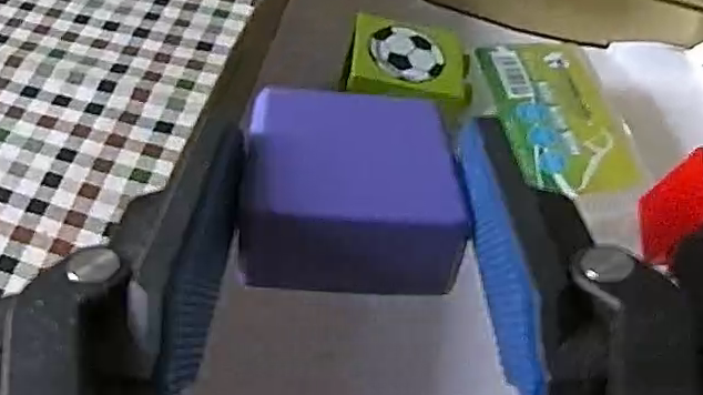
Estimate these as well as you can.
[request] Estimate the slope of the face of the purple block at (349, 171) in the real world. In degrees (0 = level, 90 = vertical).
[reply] 8°
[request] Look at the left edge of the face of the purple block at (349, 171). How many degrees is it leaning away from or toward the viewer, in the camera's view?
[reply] toward by 3°
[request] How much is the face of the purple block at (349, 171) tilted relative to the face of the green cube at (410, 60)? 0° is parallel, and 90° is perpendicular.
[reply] 15°
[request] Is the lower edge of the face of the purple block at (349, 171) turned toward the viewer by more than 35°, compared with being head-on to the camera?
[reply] yes
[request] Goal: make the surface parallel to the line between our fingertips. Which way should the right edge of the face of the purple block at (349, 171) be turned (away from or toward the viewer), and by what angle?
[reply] turn it toward the viewer by 1°
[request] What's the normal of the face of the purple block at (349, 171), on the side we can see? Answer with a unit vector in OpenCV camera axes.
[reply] (0.04, -0.68, -0.73)
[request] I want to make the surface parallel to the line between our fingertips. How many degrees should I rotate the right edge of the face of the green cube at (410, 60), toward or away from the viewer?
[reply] turn it toward the viewer by 12°
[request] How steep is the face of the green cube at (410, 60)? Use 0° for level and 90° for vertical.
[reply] 6°
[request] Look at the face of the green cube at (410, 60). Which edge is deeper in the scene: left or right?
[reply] right
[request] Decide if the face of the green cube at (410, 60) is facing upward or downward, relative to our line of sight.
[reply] up
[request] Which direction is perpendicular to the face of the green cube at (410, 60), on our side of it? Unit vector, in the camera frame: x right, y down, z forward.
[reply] (0.23, -0.54, -0.81)
